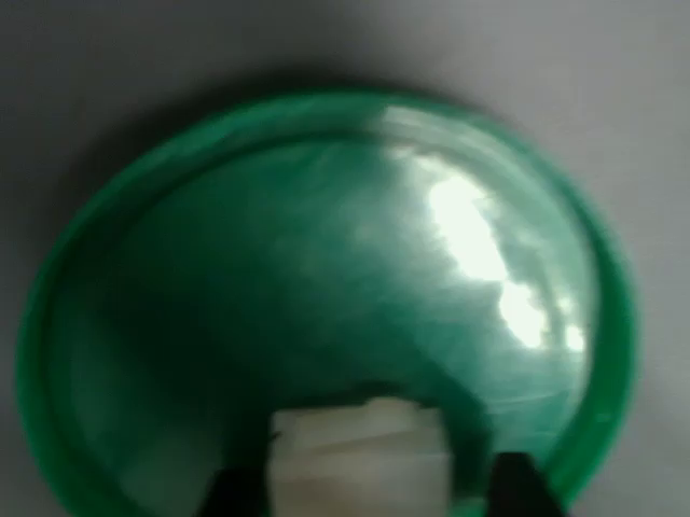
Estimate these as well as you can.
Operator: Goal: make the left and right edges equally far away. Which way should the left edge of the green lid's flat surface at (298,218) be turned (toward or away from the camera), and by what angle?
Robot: turn it 1° away from the camera
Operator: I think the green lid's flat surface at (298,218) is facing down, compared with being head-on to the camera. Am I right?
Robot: yep
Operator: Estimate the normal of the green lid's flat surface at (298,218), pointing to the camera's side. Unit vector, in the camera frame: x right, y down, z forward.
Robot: (0.09, 0.40, -0.91)
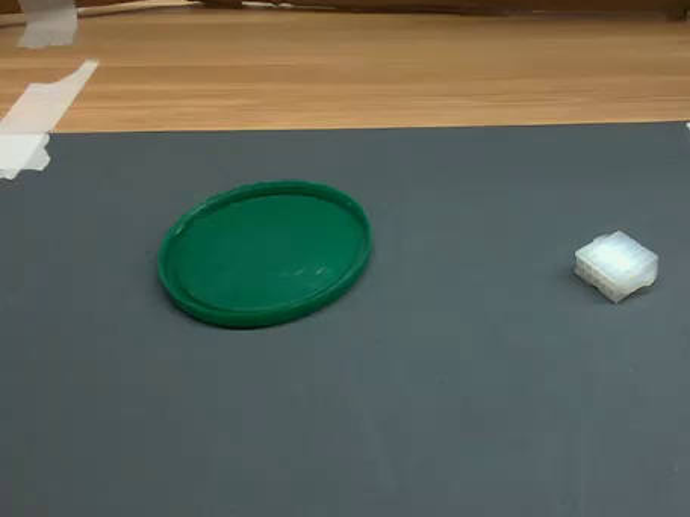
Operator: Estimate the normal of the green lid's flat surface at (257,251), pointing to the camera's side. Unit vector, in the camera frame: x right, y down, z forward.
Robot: (-0.12, -0.77, -0.63)
